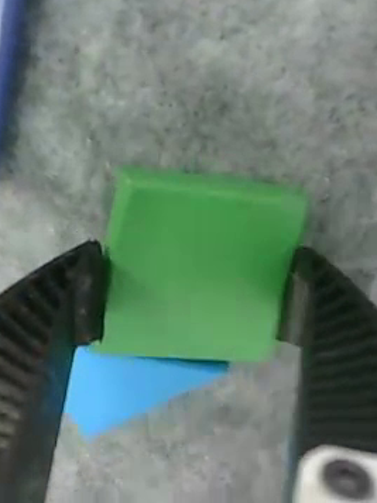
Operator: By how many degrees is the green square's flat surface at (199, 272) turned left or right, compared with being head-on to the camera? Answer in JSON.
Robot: {"direction": "right", "degrees": 7}
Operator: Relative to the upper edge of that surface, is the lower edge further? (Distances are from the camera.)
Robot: yes
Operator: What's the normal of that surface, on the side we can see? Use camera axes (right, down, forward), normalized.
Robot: (0.09, 0.51, -0.85)
